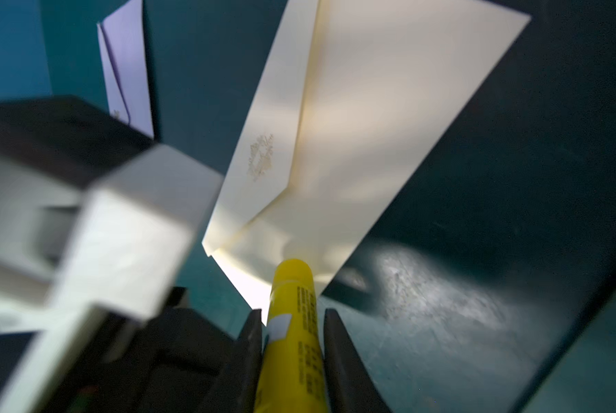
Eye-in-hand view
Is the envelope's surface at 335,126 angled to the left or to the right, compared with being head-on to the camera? To the left
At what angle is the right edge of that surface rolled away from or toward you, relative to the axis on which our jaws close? 33° toward me
